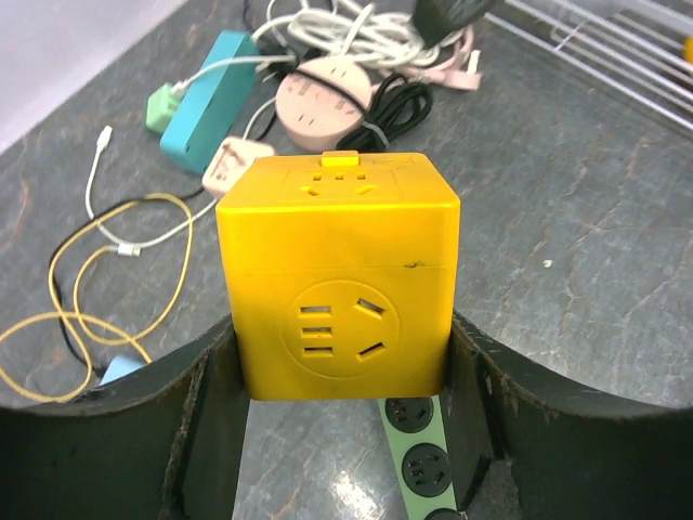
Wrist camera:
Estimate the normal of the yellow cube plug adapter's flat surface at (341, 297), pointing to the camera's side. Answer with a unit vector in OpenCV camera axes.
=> [-0.01, 0.42, -0.91]
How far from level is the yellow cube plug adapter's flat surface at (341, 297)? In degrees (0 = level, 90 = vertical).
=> 45°
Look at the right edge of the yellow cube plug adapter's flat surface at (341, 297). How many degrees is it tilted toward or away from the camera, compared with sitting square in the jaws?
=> 0°
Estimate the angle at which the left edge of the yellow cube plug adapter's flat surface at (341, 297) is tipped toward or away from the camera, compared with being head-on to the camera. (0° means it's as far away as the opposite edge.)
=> 1° away
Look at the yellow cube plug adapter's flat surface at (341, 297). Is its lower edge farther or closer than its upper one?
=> farther
